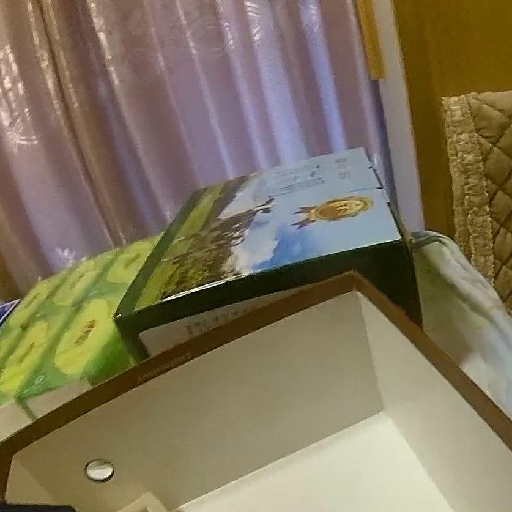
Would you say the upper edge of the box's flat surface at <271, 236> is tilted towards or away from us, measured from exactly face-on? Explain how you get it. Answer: Normal (right, down, forward): x=-0.32, y=-0.86, z=-0.40
Result: Away from us
